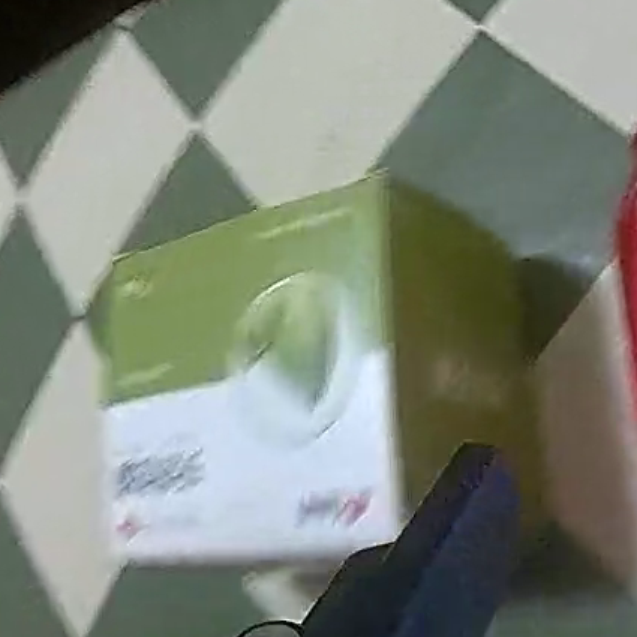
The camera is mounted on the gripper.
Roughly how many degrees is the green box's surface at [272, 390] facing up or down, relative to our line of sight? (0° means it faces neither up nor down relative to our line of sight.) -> 9° up.
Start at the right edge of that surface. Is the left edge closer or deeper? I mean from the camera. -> Deeper.
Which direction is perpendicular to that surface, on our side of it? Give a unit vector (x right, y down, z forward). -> (-0.62, -0.19, -0.76)
